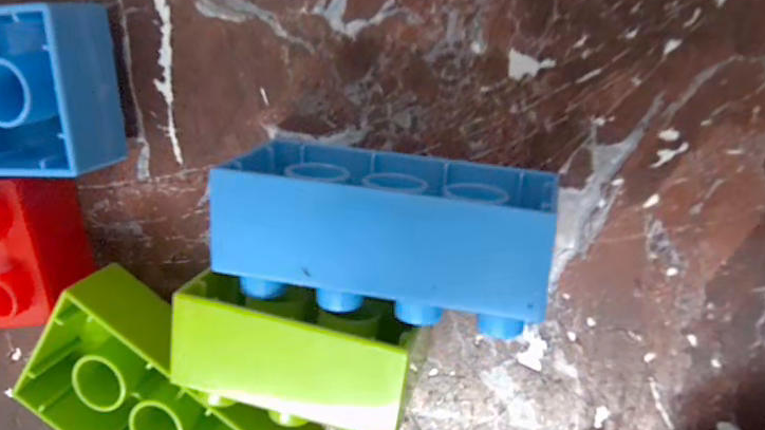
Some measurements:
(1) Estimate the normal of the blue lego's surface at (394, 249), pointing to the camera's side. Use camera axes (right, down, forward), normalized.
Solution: [-0.25, 0.27, -0.93]
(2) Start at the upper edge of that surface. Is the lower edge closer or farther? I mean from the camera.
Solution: farther
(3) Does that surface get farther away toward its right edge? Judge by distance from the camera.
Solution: no
